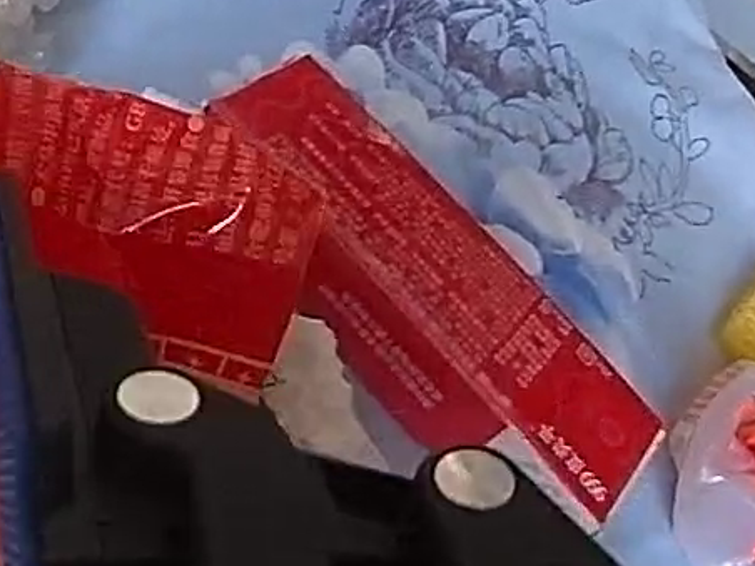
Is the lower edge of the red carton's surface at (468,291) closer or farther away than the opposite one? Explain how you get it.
Normal (right, down, forward): [0.49, -0.53, -0.69]
Result: closer
